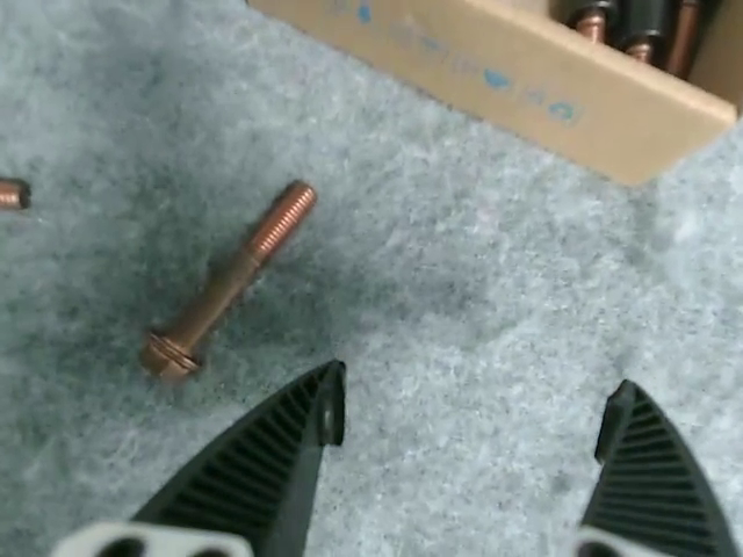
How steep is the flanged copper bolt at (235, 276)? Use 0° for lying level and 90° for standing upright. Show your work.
Ends: upper (311, 186); lower (152, 373)
Axis, lower to upper (right, down, forward): [0.59, -0.77, 0.22]
Up: [0.04, -0.17, -0.99]
Result: 4°.
